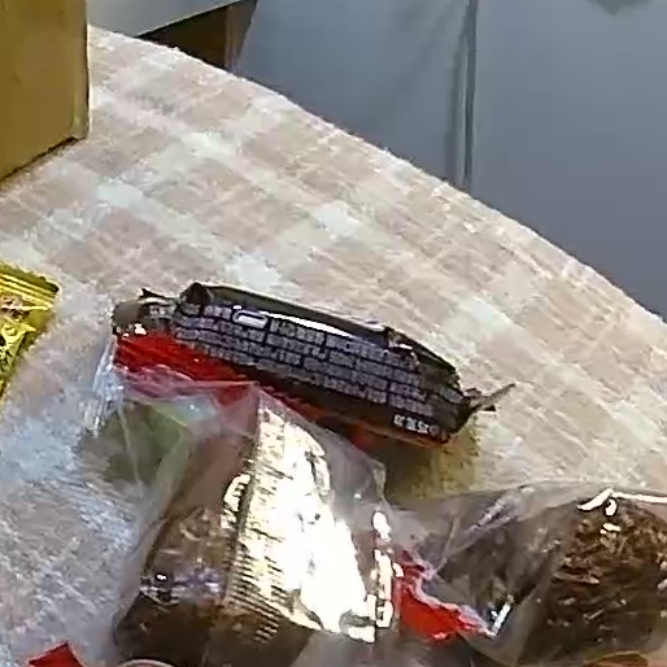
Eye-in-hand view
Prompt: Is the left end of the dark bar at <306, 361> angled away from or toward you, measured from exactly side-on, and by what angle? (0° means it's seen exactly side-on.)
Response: toward me by 5 degrees

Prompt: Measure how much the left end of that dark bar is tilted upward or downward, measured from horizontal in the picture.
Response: upward by 19 degrees

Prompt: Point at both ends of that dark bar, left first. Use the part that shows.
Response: <116, 302> and <492, 430>

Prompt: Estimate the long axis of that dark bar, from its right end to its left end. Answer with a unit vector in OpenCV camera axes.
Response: [-0.95, -0.31, -0.11]

